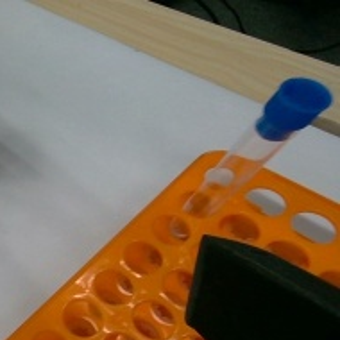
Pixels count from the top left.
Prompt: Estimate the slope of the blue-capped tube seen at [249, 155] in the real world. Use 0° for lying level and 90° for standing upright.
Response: 82°

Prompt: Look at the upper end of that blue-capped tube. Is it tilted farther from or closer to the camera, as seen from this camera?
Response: closer

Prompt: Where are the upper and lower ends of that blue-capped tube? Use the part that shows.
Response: [318, 83] and [193, 215]

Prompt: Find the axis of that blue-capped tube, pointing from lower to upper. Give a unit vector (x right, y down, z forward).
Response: x=0.29, y=-0.51, z=-0.81

